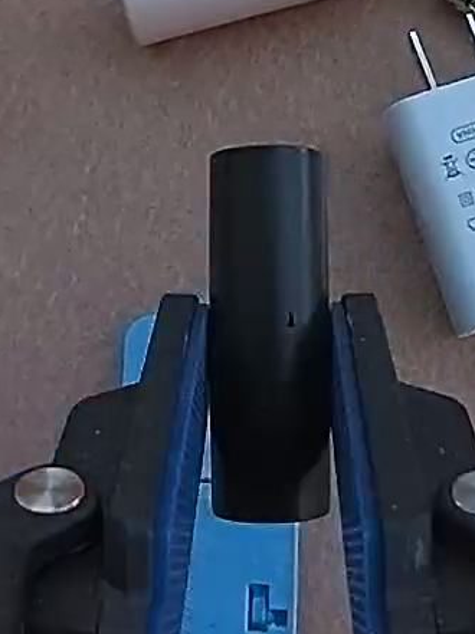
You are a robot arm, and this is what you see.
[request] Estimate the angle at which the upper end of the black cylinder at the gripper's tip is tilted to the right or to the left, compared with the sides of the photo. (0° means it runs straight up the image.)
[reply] To the right by 2°.
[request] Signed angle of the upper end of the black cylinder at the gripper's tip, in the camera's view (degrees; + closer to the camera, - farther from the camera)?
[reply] 5
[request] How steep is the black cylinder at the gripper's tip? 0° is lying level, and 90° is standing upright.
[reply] 9°.
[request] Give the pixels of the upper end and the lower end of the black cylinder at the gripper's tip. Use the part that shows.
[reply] (278,145) and (267,521)
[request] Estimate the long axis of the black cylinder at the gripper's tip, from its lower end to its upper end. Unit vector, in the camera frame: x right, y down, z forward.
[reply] x=0.03, y=-1.00, z=-0.06
